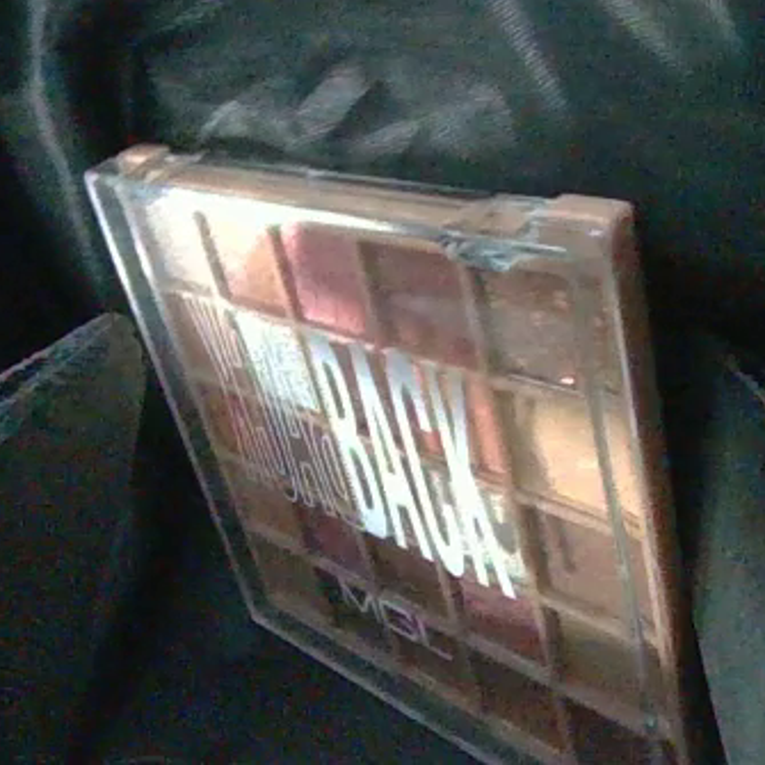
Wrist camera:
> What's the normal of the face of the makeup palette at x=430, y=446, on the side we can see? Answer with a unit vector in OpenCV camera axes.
x=-0.60, y=0.51, z=-0.62
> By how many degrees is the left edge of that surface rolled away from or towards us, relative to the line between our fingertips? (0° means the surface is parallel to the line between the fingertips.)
Away by 36 degrees
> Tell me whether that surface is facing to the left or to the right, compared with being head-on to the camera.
Left
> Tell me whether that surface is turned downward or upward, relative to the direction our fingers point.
Up
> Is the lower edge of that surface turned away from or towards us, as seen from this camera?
Away
